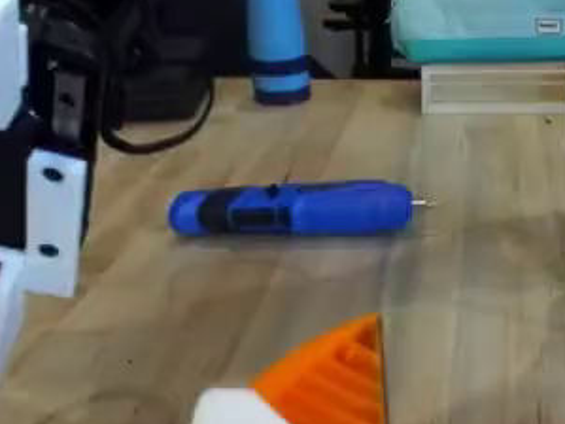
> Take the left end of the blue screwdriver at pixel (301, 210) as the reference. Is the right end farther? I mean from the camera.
No
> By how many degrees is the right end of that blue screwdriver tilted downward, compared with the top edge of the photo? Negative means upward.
-1
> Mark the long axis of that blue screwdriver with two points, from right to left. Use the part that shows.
(428, 207) and (168, 213)
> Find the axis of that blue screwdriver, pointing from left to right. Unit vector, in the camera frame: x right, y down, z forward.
x=0.98, y=-0.03, z=-0.22
